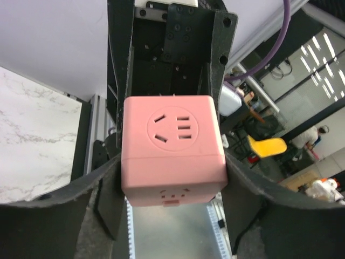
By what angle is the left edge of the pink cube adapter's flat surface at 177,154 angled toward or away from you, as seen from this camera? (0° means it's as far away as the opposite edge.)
Toward by 5 deg.
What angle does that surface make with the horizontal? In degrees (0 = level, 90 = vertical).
43 deg.
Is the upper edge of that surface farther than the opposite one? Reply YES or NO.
YES
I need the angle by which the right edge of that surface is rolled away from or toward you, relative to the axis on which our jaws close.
Away by 5 deg.
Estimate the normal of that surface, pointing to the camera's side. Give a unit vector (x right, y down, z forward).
(0.06, -0.48, -0.87)
